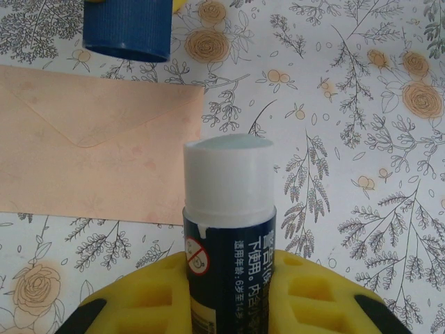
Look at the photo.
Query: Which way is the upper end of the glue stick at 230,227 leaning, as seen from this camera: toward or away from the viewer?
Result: toward
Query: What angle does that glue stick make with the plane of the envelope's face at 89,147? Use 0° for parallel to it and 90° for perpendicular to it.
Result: 28°
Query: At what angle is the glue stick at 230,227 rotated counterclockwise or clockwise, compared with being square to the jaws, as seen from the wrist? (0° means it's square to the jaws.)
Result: CW by 3°
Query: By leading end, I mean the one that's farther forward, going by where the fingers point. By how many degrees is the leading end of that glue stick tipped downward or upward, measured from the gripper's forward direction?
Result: up by 73°
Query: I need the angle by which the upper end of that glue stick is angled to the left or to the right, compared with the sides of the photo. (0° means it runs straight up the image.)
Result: right by 2°
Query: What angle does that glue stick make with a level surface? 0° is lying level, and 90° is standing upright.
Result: 28°
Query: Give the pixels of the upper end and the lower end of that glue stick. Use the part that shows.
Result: 234,134 and 225,333
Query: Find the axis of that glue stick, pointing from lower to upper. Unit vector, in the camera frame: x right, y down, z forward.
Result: x=0.04, y=-0.99, z=-0.15
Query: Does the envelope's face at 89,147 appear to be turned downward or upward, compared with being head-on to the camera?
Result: up
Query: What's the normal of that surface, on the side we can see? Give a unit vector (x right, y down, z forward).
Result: x=0.09, y=-0.33, z=-0.94
